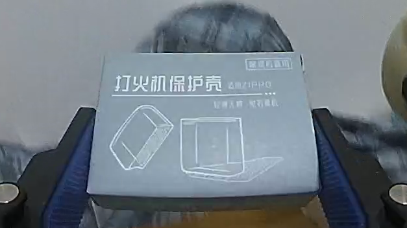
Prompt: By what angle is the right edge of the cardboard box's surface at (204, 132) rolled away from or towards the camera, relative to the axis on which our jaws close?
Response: 1 degree towards

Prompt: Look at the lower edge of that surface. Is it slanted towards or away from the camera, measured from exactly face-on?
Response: towards

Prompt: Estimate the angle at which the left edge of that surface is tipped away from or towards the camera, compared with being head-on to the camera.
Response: 0 degrees

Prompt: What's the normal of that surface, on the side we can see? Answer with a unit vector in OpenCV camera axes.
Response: [0.00, -0.45, -0.89]

